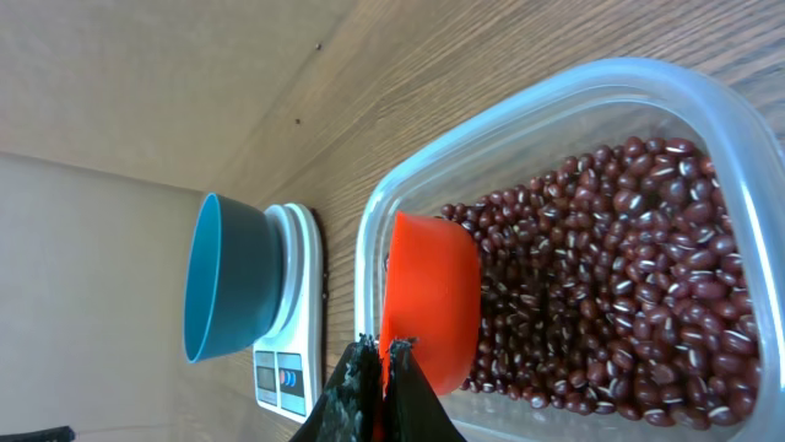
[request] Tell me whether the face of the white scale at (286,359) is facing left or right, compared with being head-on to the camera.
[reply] Left.
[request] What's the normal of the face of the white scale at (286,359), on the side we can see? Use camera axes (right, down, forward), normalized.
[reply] [-0.80, -0.02, -0.60]
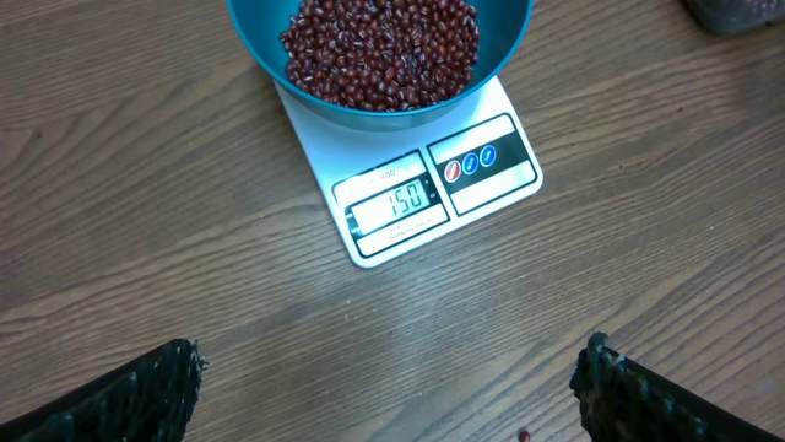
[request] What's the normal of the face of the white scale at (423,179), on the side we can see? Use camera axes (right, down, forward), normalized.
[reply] [0.09, -0.08, -0.99]
